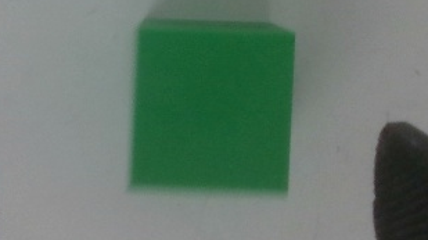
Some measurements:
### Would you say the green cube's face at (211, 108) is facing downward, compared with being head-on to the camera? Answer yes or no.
yes

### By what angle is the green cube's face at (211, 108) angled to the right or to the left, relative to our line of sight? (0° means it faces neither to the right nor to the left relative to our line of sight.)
3° right

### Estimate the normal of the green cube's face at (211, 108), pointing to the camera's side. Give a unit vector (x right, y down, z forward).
[0.06, 0.17, -0.98]

